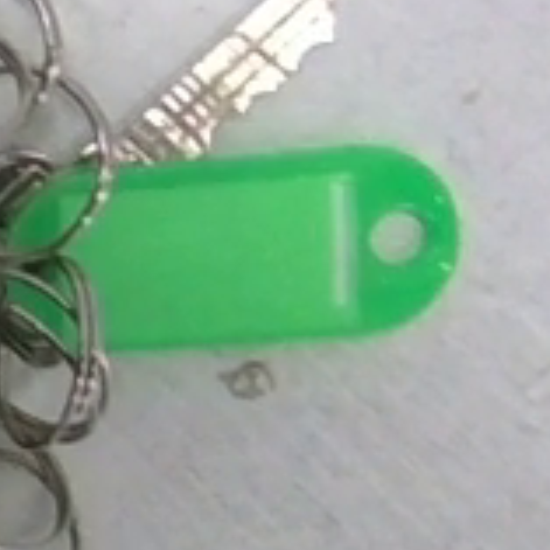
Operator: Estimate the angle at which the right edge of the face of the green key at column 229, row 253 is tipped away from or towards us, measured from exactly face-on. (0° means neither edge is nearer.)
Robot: away by 16°
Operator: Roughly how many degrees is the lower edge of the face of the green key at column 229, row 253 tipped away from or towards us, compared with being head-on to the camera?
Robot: away by 8°
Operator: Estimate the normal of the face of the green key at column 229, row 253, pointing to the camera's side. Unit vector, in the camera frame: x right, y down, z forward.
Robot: (0.29, 0.14, -0.95)
